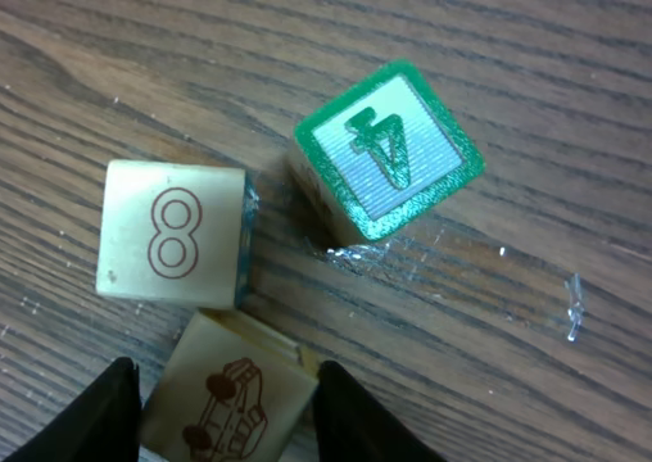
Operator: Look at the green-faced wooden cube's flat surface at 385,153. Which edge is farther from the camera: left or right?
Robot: Right.
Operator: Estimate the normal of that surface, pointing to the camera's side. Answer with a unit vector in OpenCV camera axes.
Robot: [0.12, -0.06, -0.99]
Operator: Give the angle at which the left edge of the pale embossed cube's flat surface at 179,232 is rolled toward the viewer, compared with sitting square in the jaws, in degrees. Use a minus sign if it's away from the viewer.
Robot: -4
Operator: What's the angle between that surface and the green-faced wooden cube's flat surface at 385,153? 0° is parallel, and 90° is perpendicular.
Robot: 2 deg.
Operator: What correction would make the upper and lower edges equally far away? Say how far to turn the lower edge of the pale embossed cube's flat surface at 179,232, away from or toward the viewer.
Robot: Turn it away from the viewer by 2 deg.
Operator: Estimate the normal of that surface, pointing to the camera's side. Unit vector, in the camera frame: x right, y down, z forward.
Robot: [0.14, -0.04, -0.99]
